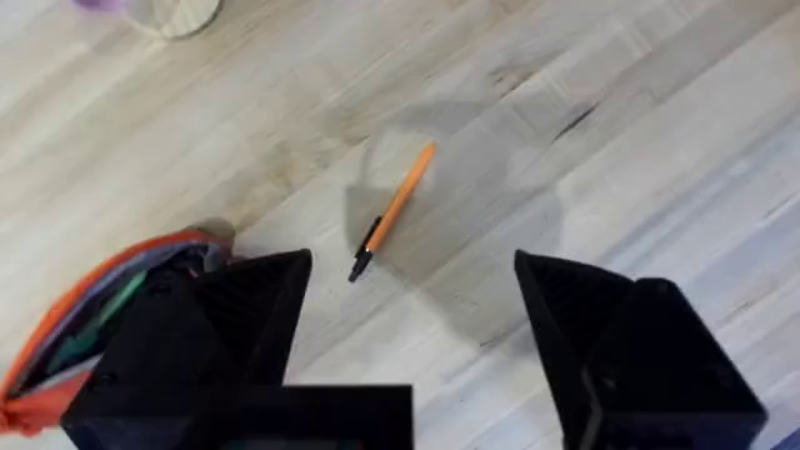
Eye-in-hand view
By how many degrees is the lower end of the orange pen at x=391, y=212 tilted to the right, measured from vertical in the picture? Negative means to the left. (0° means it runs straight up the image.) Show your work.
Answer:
Ends: lower x=347, y=280; upper x=434, y=145
Result: -33
